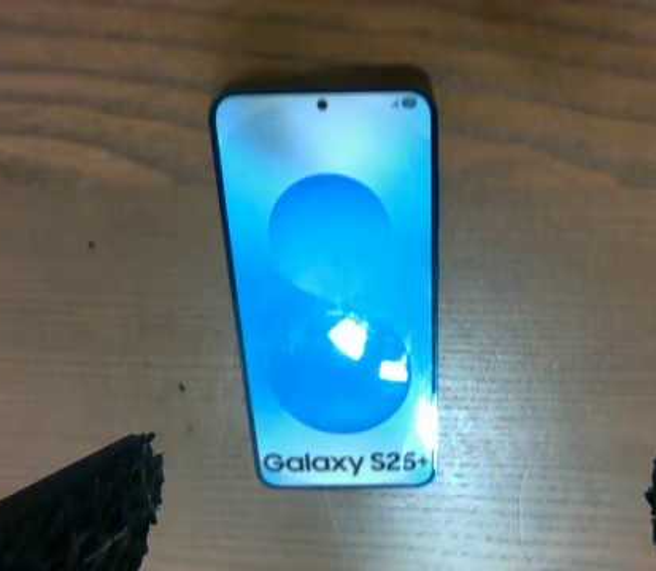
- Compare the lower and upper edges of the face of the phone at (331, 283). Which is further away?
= Lower.
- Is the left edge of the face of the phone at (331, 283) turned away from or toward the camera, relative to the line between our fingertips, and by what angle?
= Toward by 1 deg.
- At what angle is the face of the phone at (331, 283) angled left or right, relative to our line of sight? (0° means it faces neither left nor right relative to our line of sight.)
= Left by 8 deg.
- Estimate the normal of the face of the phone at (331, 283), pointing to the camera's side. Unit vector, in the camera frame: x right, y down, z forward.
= [-0.13, 0.32, -0.94]
